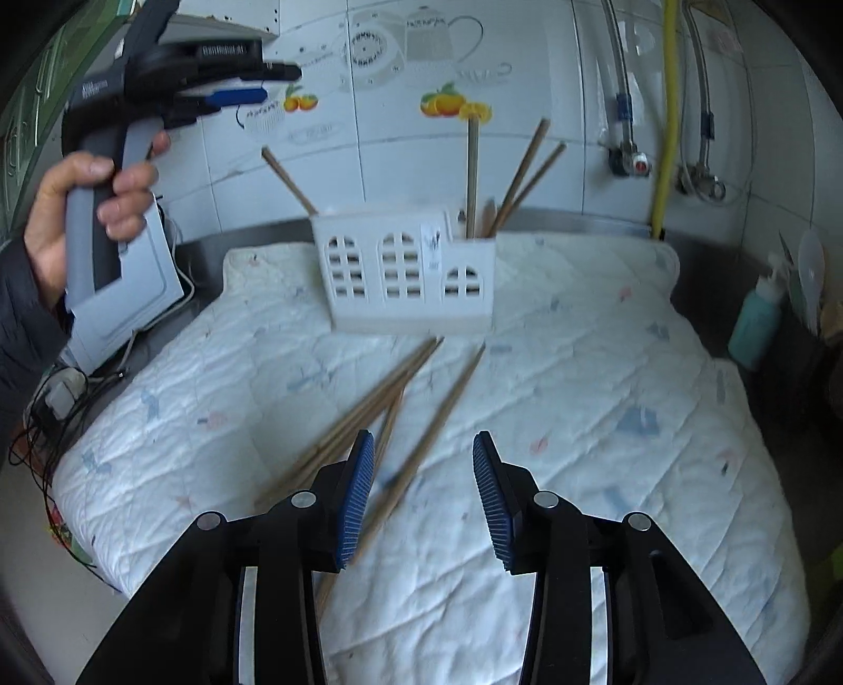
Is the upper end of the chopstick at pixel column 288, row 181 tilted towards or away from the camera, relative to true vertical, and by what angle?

4° towards

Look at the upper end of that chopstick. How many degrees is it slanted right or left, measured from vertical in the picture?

39° left

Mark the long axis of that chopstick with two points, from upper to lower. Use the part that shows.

column 261, row 148 and column 315, row 215

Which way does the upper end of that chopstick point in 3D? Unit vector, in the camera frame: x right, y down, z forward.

[-0.46, -0.59, -0.66]

